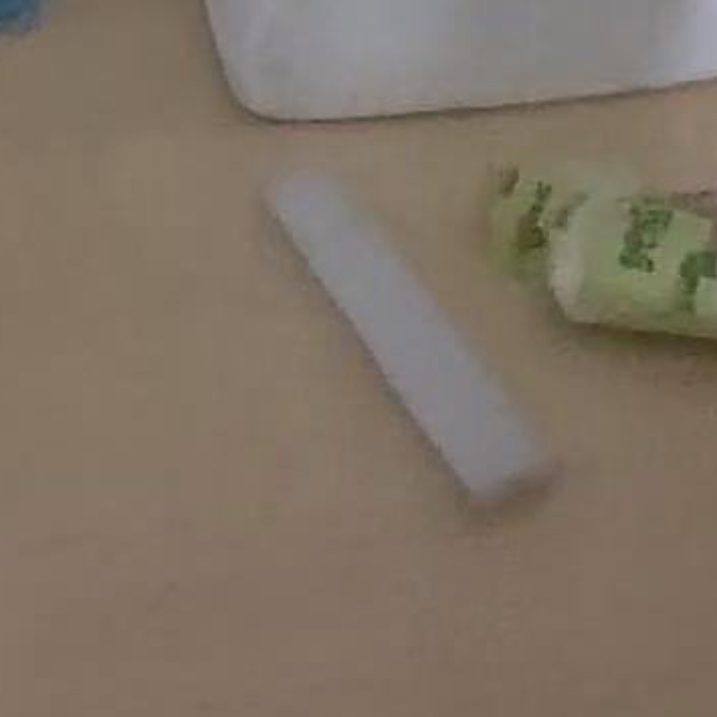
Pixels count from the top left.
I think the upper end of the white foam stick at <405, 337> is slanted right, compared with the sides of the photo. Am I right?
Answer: No.
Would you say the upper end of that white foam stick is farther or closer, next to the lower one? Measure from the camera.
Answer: Farther.
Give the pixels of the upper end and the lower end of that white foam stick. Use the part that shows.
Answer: <287, 172> and <525, 498>
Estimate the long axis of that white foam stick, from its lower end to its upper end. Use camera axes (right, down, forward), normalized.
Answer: (-0.48, -0.72, 0.51)
